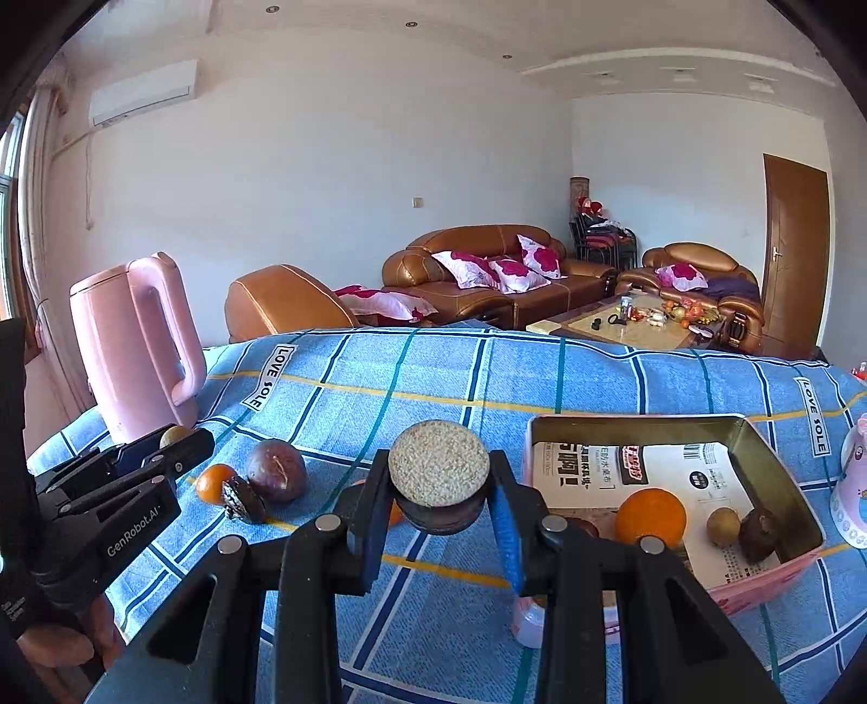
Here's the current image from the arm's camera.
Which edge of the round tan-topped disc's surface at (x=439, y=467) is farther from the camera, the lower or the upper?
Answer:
Upper.
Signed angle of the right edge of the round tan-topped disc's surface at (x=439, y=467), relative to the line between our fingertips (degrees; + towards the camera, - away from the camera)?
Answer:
5
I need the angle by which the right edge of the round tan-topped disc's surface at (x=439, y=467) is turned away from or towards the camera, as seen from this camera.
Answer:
Towards by 5 degrees.
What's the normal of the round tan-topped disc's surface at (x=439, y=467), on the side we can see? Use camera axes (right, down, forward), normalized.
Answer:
x=-0.08, y=-0.71, z=-0.70
